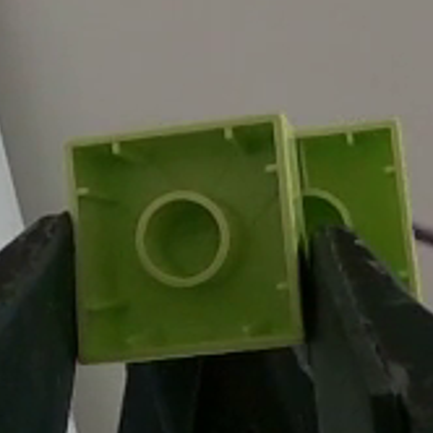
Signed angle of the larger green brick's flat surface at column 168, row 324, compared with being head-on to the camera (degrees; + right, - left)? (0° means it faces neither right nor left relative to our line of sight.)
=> -8
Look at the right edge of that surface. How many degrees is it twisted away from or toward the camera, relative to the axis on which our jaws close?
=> Toward the camera by 3 degrees
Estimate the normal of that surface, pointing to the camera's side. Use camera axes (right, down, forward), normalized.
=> [-0.09, -0.10, -0.99]
